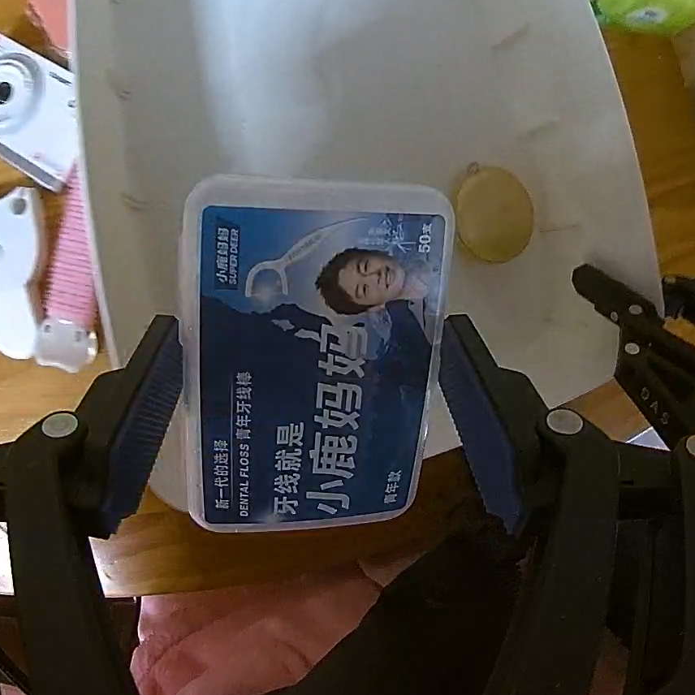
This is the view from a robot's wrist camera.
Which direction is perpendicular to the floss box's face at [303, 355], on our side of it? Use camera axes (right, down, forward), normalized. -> (0.25, 0.32, -0.91)
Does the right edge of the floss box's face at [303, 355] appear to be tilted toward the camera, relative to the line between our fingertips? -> No.
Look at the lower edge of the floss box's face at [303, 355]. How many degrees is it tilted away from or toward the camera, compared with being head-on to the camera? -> Away by 20 degrees.
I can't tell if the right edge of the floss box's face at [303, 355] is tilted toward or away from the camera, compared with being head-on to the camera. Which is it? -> Away.
